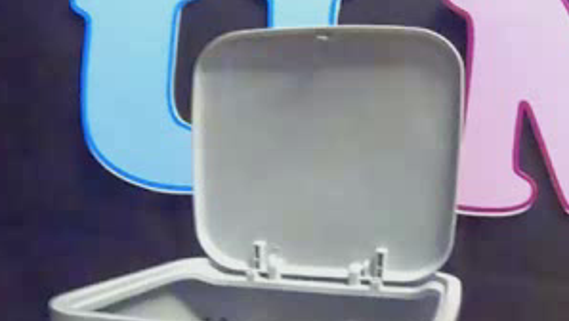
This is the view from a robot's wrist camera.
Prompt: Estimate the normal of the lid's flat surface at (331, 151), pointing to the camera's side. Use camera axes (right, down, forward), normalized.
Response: [-0.26, 0.02, -0.97]

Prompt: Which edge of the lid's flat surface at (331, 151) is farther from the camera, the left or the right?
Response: left

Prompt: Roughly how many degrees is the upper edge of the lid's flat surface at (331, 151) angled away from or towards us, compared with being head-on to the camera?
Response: 0°

